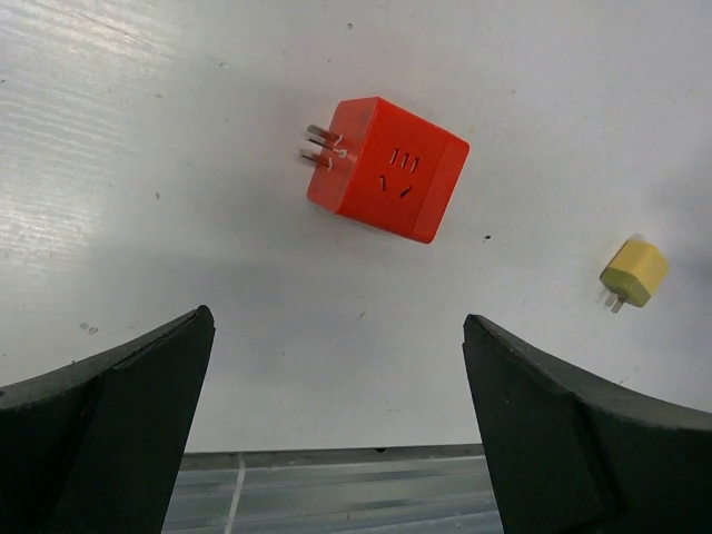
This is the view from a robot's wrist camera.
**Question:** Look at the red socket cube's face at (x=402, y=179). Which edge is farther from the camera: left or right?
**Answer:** right

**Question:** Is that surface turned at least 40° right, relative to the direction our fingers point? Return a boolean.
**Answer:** false

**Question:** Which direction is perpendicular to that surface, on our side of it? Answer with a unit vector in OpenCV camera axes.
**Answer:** (0.36, 0.29, -0.89)

